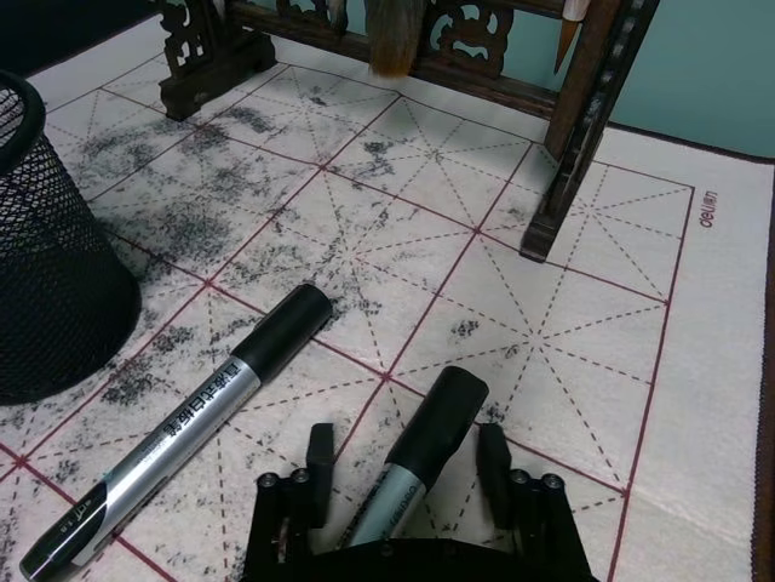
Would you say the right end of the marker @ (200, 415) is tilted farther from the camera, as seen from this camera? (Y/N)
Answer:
Y
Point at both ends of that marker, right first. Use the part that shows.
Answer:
(323, 295) and (29, 580)
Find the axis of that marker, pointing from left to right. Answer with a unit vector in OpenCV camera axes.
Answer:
x=0.58, y=-0.62, z=0.53
